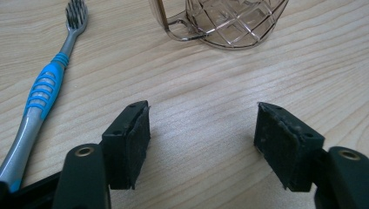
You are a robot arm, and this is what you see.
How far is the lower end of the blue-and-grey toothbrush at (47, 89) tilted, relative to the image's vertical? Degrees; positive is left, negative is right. 24
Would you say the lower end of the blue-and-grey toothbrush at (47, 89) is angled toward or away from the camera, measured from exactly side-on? Toward
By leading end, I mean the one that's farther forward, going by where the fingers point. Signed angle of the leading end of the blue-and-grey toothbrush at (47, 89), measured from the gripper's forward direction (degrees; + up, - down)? 40
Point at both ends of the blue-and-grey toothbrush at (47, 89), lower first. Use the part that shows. (0, 191) and (86, 2)
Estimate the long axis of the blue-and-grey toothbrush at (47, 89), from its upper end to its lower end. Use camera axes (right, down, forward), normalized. [0.03, 0.85, -0.53]
